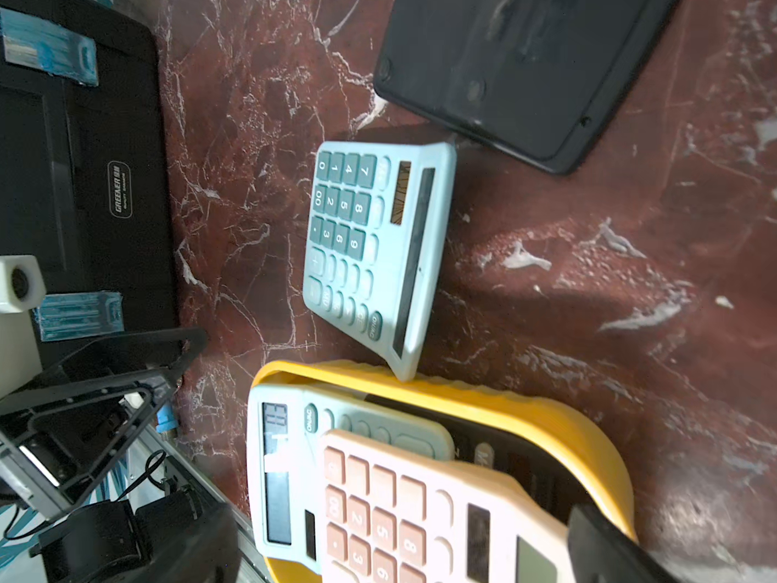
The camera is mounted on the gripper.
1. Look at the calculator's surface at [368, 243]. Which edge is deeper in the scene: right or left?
left
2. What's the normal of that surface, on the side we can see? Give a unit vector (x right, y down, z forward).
[-0.74, 0.02, -0.67]
